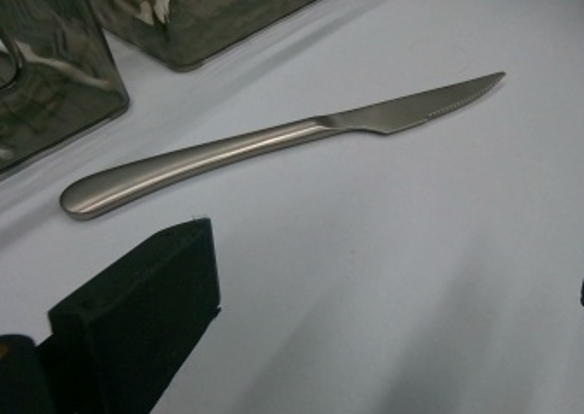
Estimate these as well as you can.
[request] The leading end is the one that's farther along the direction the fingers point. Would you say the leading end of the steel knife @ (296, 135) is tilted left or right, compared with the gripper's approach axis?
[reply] right
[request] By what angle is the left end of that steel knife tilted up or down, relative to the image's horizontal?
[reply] 14° down
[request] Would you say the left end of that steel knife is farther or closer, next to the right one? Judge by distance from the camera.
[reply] closer
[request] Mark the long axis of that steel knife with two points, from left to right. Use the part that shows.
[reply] (56, 196) and (505, 83)
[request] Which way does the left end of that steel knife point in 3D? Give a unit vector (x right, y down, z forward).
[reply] [-0.93, 0.31, -0.19]
